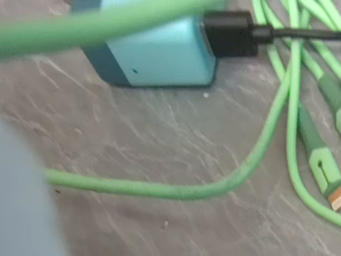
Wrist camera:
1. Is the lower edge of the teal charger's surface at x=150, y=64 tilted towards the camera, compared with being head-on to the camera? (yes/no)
No
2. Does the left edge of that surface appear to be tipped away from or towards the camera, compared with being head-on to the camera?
Away
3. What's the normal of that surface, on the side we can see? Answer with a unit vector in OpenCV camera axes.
[-0.19, 0.81, -0.55]
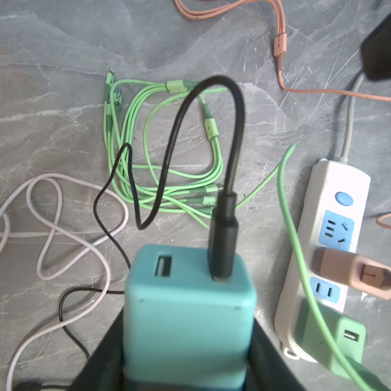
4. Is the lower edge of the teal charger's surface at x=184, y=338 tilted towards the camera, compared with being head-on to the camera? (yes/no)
No
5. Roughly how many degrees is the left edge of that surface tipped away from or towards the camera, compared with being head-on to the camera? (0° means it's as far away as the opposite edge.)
Towards by 1°
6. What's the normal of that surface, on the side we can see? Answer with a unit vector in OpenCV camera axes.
[0.05, 0.25, -0.97]
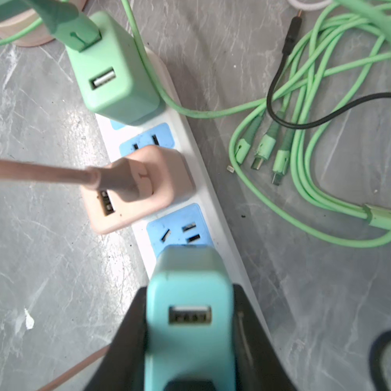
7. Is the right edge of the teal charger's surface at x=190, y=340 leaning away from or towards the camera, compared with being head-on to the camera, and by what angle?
0°
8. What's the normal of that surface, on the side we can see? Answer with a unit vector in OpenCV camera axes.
[0.02, 0.03, -1.00]
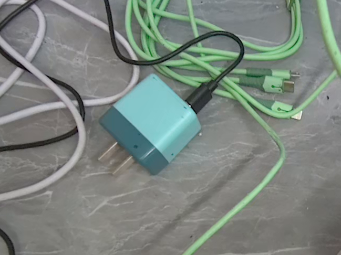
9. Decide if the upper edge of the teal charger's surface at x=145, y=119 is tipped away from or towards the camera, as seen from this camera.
Away
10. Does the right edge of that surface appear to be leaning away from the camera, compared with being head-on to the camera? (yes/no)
No
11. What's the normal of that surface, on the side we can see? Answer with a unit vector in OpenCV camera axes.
[-0.22, -0.40, -0.89]
